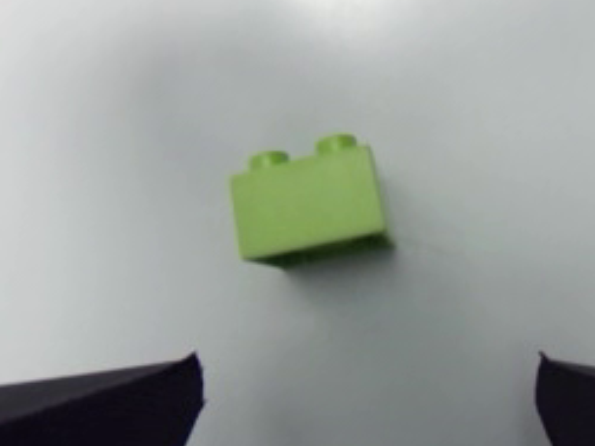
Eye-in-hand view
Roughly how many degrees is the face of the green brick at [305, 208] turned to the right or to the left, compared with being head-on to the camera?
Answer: To the left by 13 degrees
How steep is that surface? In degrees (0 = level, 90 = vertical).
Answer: 1 degree
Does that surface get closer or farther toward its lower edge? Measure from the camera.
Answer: Closer
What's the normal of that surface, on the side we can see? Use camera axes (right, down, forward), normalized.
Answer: [-0.24, -0.12, -0.96]
